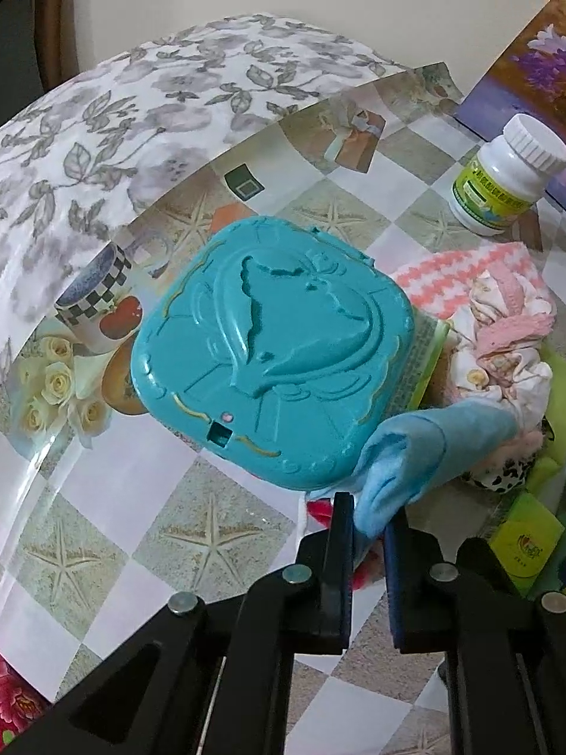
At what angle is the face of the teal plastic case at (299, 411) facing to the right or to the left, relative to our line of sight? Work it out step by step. Normal (right, down, forward): [0.09, -0.25, -0.97]
Result: To the right by 8°
